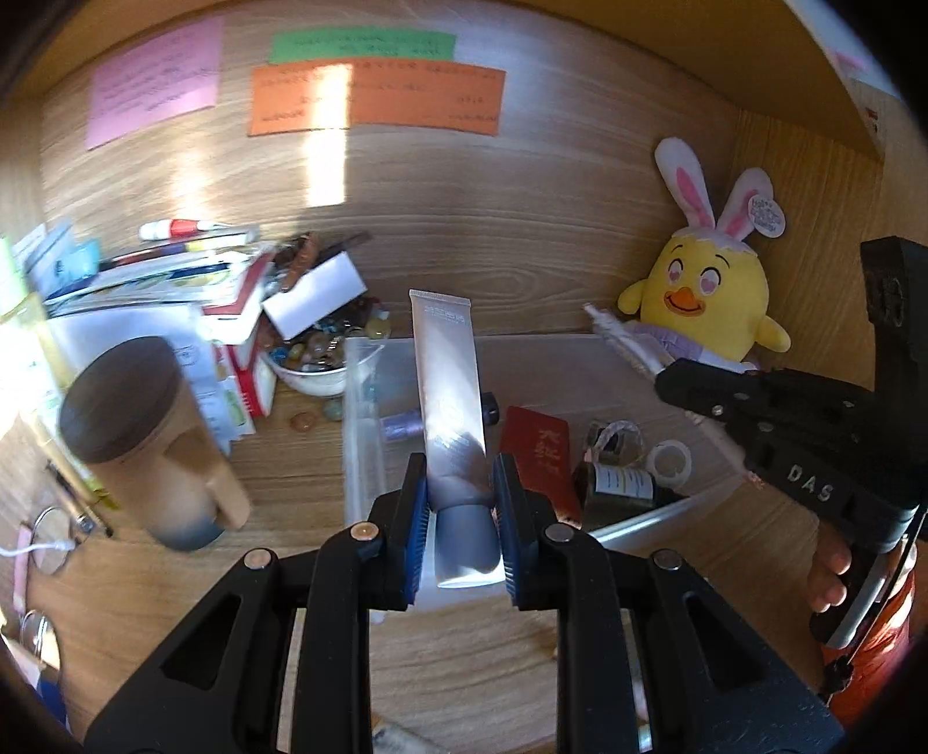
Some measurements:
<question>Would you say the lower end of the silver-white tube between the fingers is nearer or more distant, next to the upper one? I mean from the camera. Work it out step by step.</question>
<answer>Ends: lower (470,587); upper (440,286)
Axis, upper to lower (right, down, forward): [0.10, 0.81, -0.58]
Result: nearer</answer>
